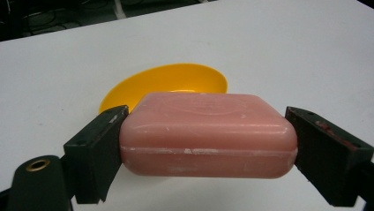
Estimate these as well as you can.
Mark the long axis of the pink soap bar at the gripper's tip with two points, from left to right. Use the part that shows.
<119, 137> and <297, 151>
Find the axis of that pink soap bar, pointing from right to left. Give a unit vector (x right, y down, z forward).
[-1.00, -0.07, 0.02]
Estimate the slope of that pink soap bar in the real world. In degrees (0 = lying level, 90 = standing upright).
2°
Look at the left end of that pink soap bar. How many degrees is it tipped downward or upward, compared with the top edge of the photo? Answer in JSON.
{"direction": "up", "degrees": 4}
